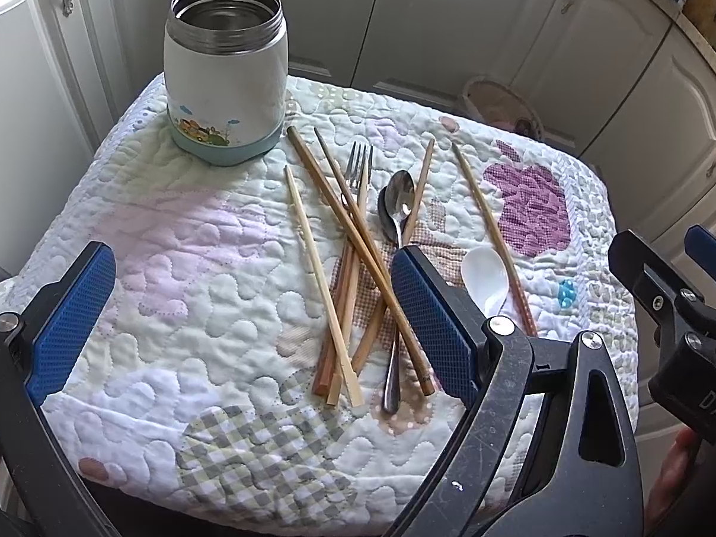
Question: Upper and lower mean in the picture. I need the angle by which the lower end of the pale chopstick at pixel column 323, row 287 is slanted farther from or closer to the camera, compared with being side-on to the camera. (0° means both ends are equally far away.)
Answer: 20° closer

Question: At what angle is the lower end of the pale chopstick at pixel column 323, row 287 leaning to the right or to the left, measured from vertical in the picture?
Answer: 16° right

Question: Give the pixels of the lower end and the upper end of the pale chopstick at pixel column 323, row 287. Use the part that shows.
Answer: column 356, row 406 and column 286, row 166

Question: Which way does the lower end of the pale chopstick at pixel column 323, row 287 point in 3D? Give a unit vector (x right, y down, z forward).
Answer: [0.32, 0.89, -0.32]

